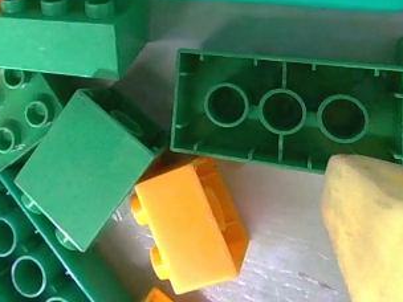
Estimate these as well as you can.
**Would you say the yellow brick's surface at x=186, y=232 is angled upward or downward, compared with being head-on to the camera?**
Down.

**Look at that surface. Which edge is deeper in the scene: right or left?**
Left.

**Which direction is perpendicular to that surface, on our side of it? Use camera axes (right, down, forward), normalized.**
x=-0.17, y=0.14, z=-0.98

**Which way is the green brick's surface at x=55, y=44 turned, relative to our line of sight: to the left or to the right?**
Left.

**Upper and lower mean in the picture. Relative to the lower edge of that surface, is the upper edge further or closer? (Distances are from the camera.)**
Closer.

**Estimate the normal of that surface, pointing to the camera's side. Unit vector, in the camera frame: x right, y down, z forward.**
x=-0.19, y=0.50, z=-0.84

